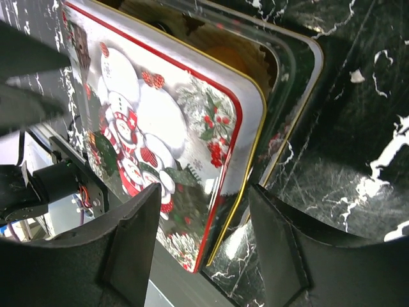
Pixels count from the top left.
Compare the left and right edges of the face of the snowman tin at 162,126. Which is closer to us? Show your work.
Normal (right, down, forward): [-0.67, 0.38, -0.64]
Result: the right edge
